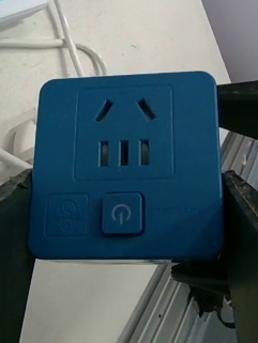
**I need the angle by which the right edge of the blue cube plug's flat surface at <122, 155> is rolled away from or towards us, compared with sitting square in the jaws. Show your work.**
Normal (right, down, forward): (-0.12, -0.23, -0.97)
Line between the fingertips: (1.00, 0.00, -0.05)
Result: 4 deg towards

